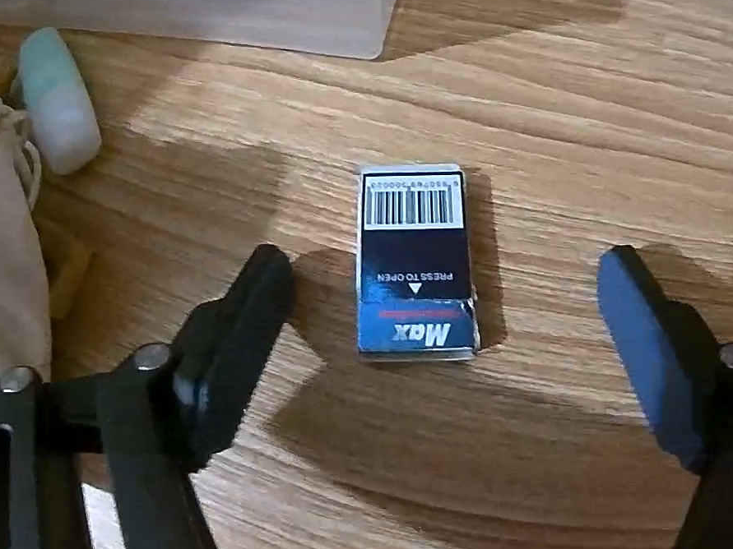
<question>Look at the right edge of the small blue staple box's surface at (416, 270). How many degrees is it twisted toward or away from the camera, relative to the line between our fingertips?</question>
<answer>1° away</answer>
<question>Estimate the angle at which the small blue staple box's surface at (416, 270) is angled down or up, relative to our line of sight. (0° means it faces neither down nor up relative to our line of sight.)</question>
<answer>17° up</answer>
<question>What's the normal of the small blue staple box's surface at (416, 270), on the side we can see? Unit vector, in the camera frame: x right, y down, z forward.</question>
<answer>x=-0.12, y=-0.28, z=-0.95</answer>
